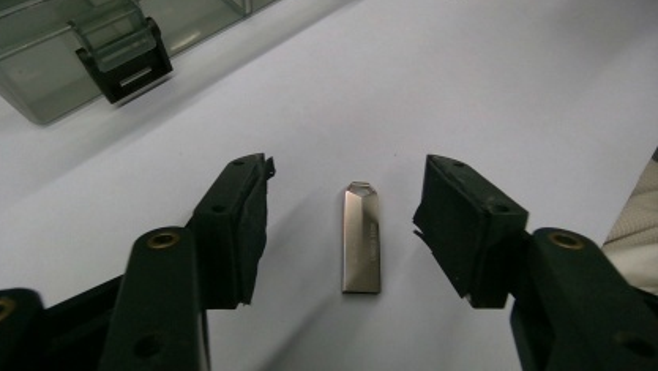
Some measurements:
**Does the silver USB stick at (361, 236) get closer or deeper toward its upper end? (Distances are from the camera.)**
deeper

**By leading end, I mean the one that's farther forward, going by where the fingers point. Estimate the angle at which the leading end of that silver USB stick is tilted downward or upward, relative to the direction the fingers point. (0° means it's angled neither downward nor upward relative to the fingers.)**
46° up

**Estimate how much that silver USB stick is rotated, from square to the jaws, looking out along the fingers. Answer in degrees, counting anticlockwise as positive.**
-3

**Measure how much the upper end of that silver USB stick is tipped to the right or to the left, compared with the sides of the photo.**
0°

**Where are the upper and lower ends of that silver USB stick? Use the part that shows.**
(360, 182) and (361, 293)

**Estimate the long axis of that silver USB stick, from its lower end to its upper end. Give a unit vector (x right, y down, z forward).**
x=0.03, y=-0.90, z=0.44

